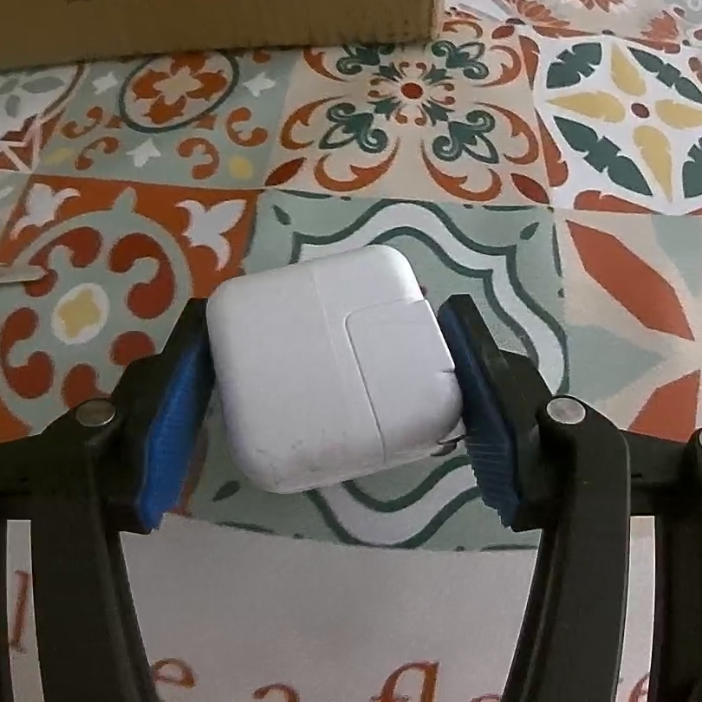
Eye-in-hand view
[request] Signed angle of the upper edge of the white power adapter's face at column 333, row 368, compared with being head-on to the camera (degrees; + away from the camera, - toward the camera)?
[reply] 14
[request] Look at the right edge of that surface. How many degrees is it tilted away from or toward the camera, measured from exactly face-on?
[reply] Toward the camera by 5°
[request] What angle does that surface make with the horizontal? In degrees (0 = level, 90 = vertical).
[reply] 5°
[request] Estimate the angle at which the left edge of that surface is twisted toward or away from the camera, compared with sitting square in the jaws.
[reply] Away from the camera by 6°
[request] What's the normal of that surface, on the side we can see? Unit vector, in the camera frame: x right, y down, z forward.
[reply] [-0.05, -0.28, -0.96]
